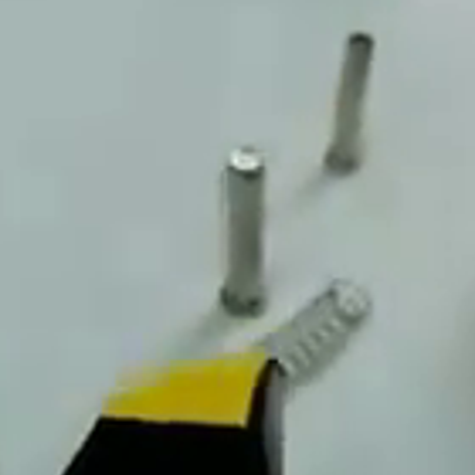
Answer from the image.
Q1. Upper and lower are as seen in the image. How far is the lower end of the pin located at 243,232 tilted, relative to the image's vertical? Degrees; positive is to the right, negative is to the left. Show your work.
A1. Ends: lower 244,314; upper 244,150
Result: 0

